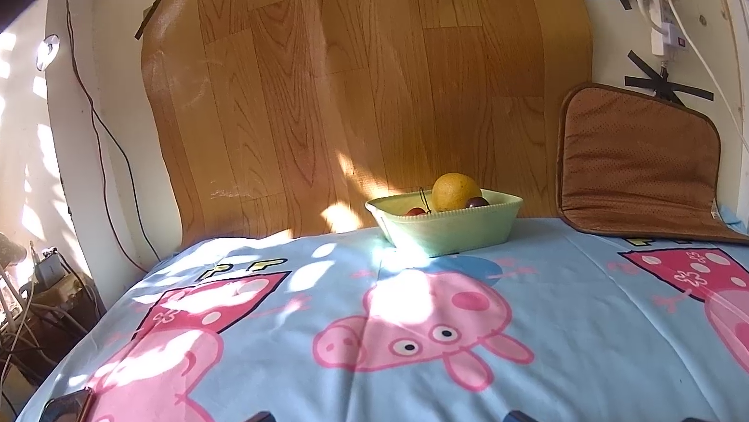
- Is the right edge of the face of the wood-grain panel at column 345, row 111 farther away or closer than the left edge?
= closer
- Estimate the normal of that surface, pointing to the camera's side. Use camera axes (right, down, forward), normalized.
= (-0.15, 0.29, -0.94)
